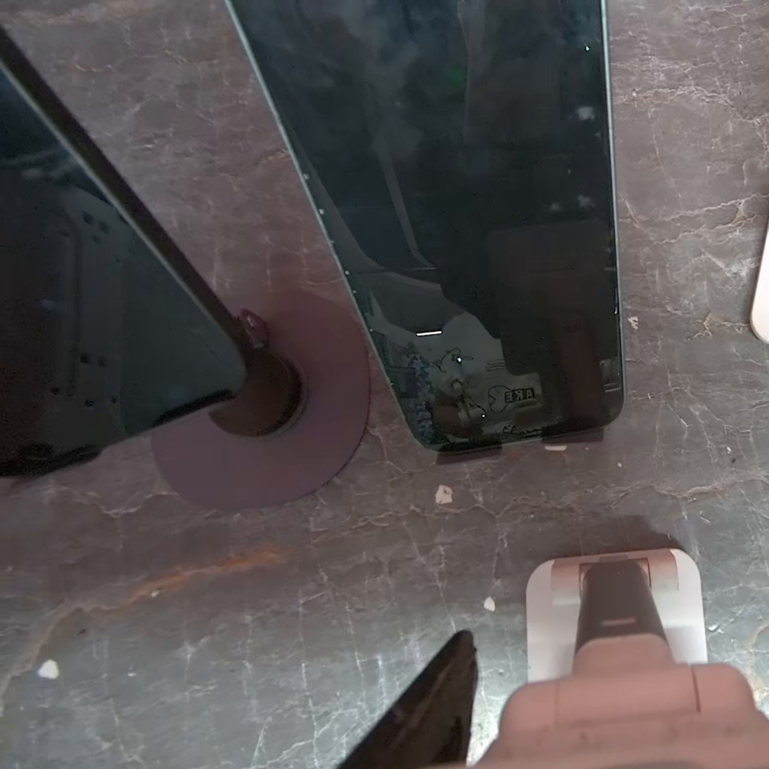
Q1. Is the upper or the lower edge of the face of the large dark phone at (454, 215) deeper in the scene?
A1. The lower edge.

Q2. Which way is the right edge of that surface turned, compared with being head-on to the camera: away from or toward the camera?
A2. Toward the camera.

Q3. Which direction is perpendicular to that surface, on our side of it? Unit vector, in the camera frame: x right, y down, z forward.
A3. (-0.22, 0.58, -0.79)

